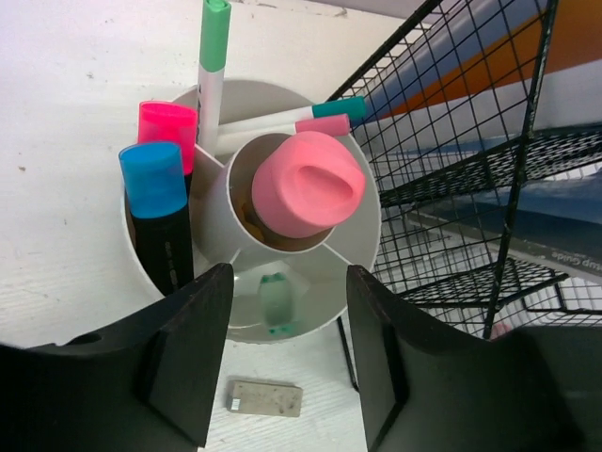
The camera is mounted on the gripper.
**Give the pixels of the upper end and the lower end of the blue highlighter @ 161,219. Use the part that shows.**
151,142 and 171,294

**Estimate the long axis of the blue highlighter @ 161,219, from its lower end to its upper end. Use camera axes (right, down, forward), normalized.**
x=0.15, y=-0.75, z=-0.65

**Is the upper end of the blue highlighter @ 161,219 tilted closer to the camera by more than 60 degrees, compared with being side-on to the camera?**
no

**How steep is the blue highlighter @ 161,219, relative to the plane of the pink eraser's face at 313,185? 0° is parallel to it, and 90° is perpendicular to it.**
26 degrees

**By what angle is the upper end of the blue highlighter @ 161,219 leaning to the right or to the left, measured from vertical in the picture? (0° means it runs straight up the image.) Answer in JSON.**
{"direction": "left", "degrees": 8}

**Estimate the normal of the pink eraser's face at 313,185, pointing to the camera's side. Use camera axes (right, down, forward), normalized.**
x=0.16, y=0.26, z=-0.95

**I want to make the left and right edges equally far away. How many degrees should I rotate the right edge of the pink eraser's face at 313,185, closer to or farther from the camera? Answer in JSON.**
{"turn": "closer", "degrees": 11}

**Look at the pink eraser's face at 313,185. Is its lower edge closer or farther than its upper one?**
farther

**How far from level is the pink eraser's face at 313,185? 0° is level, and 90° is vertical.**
31 degrees

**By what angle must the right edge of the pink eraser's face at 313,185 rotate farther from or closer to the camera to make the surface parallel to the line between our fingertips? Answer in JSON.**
{"turn": "closer", "degrees": 10}

